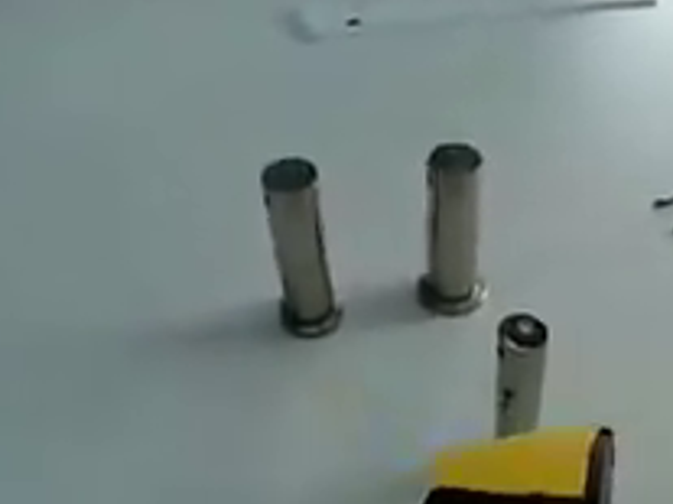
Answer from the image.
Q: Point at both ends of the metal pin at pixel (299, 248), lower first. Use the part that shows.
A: (316, 337) and (286, 159)
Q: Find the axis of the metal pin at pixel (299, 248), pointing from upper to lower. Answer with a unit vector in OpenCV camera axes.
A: (0.09, 0.75, 0.66)
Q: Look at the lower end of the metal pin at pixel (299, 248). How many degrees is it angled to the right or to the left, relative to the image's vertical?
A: 9 deg right
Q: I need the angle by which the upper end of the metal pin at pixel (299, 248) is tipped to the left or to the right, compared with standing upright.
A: 0 deg
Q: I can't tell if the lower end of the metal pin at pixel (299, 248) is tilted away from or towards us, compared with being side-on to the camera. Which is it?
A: away
